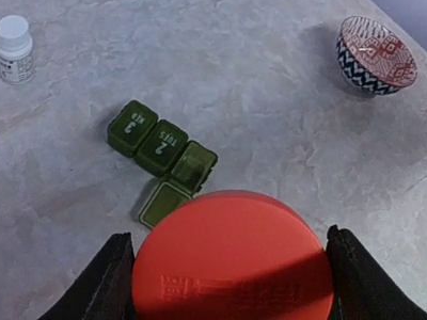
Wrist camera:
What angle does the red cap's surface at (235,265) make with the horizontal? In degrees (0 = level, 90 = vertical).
37 degrees
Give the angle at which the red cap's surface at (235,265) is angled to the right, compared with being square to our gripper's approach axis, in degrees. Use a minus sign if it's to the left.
0
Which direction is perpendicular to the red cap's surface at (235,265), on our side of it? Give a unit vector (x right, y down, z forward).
[-0.04, 0.05, -1.00]
